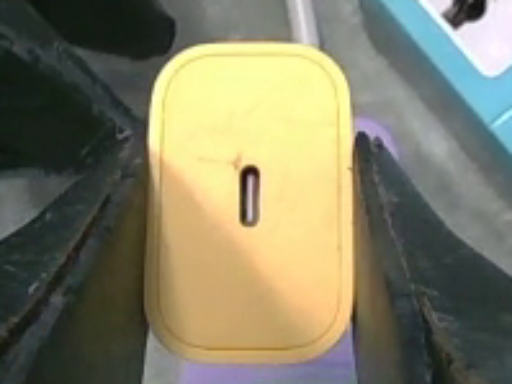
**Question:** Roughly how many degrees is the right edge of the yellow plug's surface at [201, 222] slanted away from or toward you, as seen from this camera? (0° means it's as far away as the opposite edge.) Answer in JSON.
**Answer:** {"direction": "toward", "degrees": 8}

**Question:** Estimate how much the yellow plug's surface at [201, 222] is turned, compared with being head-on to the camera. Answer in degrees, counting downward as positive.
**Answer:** -7

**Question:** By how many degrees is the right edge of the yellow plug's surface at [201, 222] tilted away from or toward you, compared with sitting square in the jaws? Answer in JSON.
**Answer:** {"direction": "toward", "degrees": 2}

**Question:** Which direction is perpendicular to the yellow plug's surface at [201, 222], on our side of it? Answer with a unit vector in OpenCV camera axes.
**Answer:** [-0.08, -0.16, -0.98]

